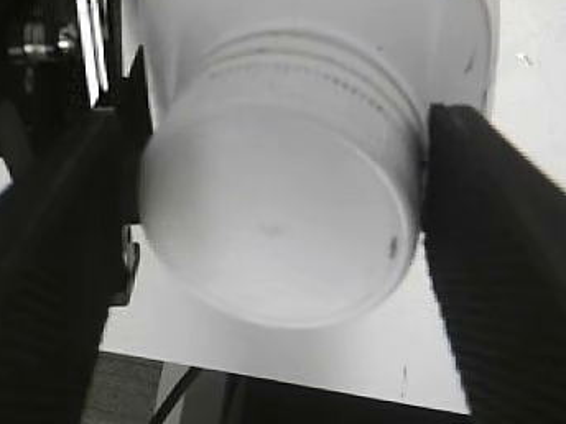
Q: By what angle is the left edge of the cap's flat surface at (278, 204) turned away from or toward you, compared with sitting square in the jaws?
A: away by 11°
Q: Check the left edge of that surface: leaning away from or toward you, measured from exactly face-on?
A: away
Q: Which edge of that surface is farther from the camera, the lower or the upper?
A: lower
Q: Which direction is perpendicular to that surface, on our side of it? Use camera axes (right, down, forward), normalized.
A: (-0.16, 0.52, -0.84)
